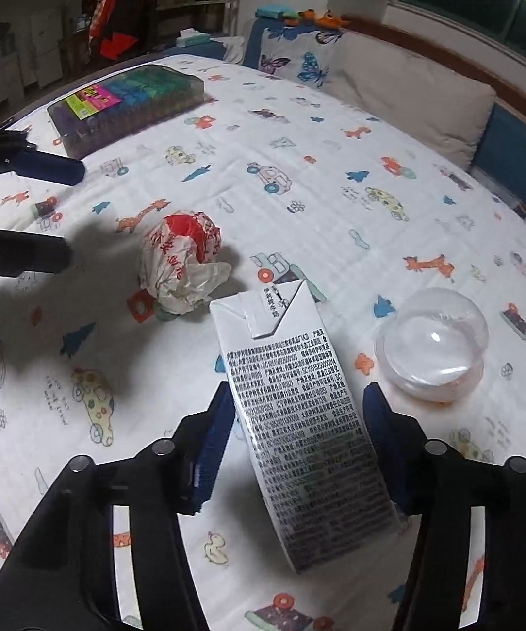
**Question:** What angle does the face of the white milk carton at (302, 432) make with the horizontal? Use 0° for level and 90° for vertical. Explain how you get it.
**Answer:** Normal (right, down, forward): (0.01, -0.41, -0.91)
Up: (0.04, -0.48, -0.88)
Result: 4 degrees

